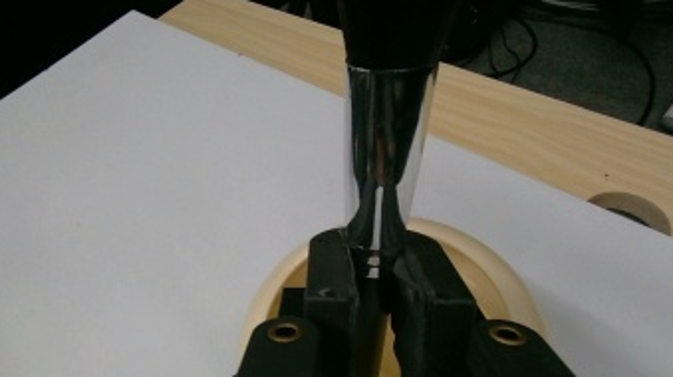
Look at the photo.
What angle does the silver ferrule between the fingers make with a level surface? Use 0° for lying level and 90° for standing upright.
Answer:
68°.
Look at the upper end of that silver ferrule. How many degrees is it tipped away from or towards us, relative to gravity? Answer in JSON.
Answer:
{"direction": "away", "degrees": 18}
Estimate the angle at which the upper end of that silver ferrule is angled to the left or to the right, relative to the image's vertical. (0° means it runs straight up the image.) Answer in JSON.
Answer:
{"direction": "right", "degrees": 6}
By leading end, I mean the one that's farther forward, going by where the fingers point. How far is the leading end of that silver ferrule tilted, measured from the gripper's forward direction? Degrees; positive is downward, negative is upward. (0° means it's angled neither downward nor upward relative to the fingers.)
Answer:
70
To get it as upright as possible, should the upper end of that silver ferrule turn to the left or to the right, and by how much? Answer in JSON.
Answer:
{"turn": "left", "degrees": 14}
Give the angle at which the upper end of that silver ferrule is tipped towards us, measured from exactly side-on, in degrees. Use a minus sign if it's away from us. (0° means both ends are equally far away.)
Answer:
32
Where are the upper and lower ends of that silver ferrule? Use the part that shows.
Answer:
(392, 63) and (371, 276)
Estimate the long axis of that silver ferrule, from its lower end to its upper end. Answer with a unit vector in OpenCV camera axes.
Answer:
(0.02, -0.85, -0.53)
